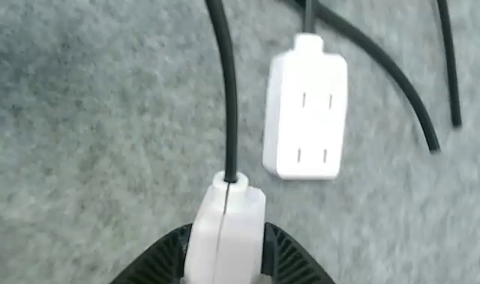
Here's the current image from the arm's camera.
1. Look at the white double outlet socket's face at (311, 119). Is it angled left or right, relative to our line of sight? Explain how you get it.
Normal (right, down, forward): [0.18, 0.06, -0.98]
Result: Right.
